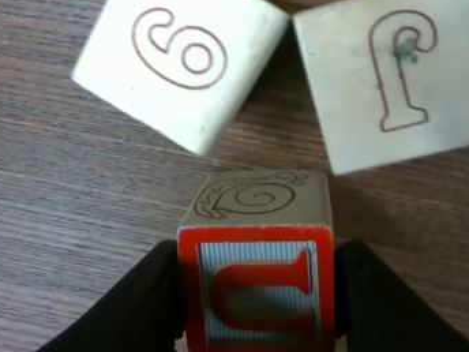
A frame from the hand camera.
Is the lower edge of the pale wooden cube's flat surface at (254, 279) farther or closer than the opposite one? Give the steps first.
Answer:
Normal (right, down, forward): x=-0.17, y=0.31, z=-0.93
Result: Farther
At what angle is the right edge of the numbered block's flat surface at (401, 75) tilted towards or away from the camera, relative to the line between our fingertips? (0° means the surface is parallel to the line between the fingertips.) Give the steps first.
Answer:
Normal (right, down, forward): x=-0.17, y=0.35, z=-0.92
Line between the fingertips: x=1.00, y=0.02, z=-0.07
Result: Towards by 6°
